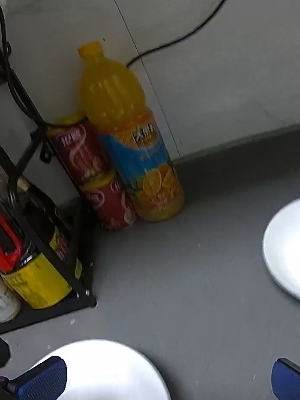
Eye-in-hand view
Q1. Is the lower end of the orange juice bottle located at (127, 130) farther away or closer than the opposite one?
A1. farther away

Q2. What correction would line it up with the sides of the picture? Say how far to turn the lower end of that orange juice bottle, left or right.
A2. turn it left by 24 degrees

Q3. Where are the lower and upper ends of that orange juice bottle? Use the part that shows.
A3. (165, 219) and (87, 43)

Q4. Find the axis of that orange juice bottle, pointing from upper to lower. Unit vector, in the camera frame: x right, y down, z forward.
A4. (0.36, 0.82, 0.44)

